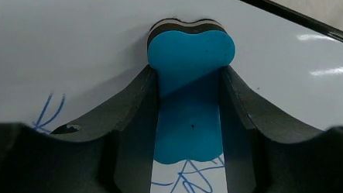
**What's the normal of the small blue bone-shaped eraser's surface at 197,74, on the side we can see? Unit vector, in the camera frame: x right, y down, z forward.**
x=0.01, y=0.53, z=-0.85

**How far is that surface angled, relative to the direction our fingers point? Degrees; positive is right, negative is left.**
5

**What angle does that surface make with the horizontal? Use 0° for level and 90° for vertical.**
41°

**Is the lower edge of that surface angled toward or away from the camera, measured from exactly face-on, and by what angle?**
away from the camera by 28°

